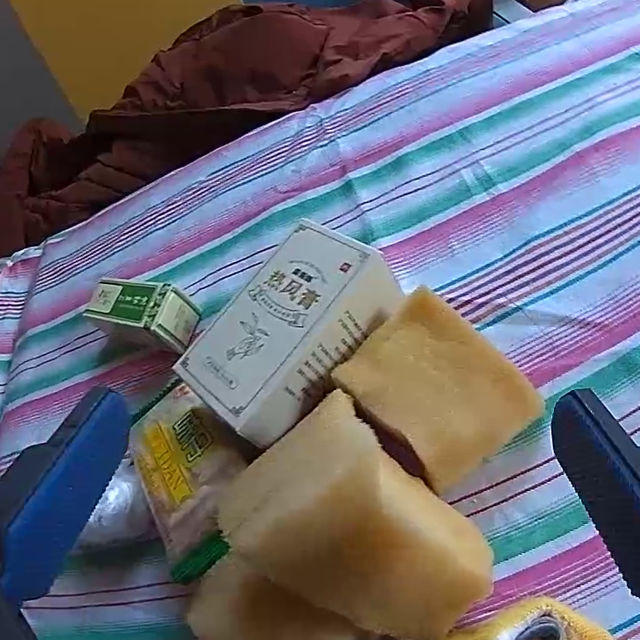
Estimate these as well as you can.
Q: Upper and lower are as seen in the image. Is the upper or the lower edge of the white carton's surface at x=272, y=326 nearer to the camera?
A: Lower.
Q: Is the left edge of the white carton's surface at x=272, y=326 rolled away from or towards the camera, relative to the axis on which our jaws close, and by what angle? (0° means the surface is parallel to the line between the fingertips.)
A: Away by 20°.
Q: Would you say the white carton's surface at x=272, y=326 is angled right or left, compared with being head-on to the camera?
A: Left.
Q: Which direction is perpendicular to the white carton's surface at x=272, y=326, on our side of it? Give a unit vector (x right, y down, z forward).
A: x=-0.37, y=-0.49, z=-0.79
